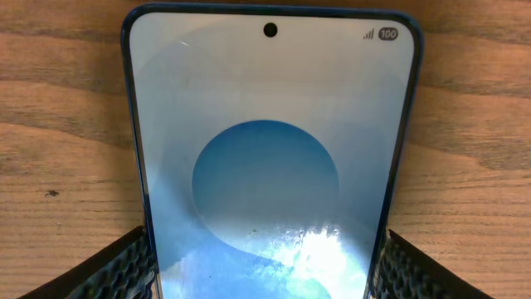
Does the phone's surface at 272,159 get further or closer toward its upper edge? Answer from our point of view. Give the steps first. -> Normal (right, down, forward): x=-0.04, y=0.38, z=-0.92
Result: Closer.
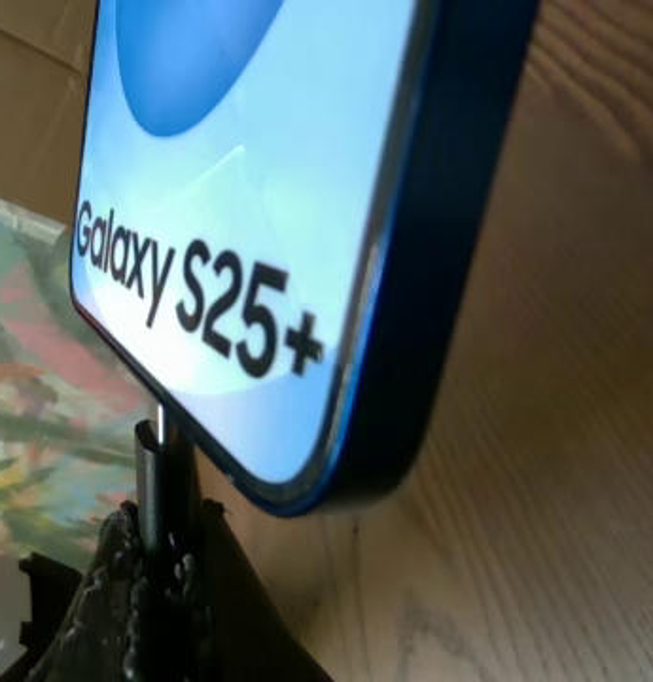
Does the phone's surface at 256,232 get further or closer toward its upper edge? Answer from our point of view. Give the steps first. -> Normal (right, down, forward): x=-0.78, y=-0.08, z=-0.63
Result: Further.
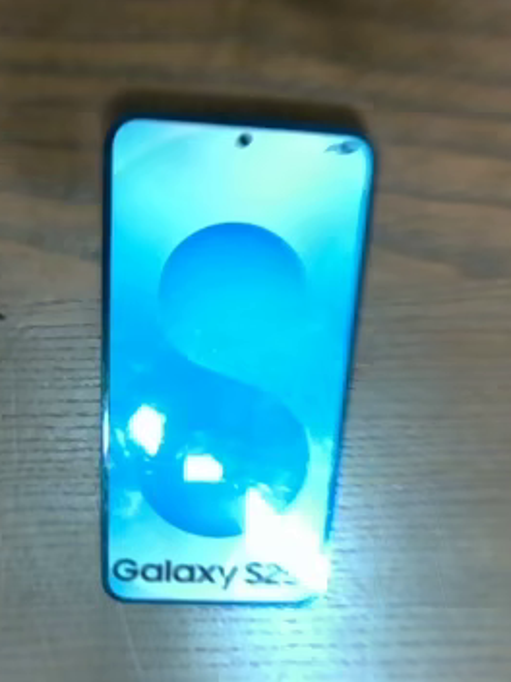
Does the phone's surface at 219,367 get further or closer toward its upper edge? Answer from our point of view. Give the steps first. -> Normal (right, down, forward): x=0.07, y=0.30, z=-0.95
Result: Closer.
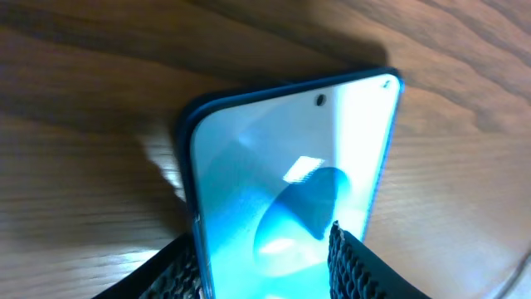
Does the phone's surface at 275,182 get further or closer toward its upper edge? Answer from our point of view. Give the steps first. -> Normal (right, down, forward): x=0.36, y=0.40, z=-0.84
Result: Closer.
